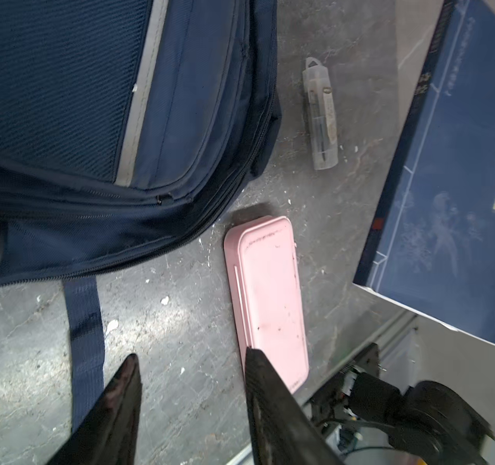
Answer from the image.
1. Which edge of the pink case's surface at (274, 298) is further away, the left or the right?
The right edge
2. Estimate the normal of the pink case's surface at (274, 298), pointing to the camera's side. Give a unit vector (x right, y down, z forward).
x=0.70, y=0.05, z=-0.71
